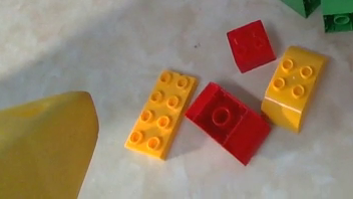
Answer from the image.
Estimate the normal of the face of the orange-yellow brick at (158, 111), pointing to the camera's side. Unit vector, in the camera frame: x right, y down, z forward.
[-0.33, -0.34, -0.88]
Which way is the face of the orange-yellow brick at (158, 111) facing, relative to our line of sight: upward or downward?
Up
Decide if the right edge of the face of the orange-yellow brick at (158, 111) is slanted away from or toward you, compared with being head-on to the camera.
Toward
